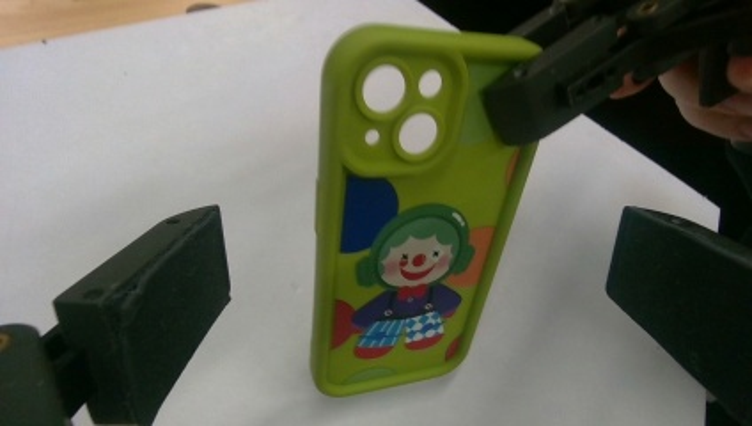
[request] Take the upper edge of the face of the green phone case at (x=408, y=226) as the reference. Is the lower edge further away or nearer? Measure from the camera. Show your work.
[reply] Normal (right, down, forward): (0.29, 0.51, -0.81)
Result: Further away
